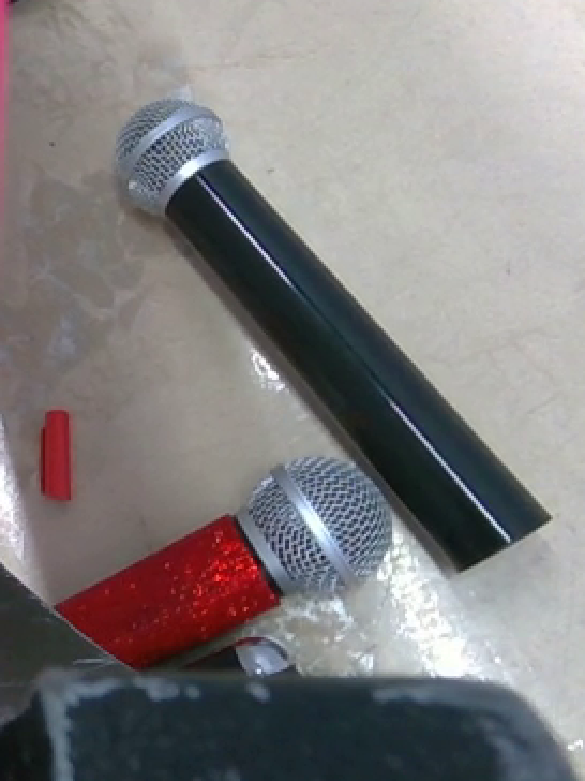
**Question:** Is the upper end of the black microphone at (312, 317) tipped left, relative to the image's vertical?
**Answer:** yes

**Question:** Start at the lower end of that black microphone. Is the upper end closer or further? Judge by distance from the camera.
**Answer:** further

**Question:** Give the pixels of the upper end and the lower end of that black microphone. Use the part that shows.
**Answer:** (138, 112) and (503, 547)

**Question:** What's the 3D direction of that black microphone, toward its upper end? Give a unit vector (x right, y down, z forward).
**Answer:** [-0.58, -0.79, 0.19]

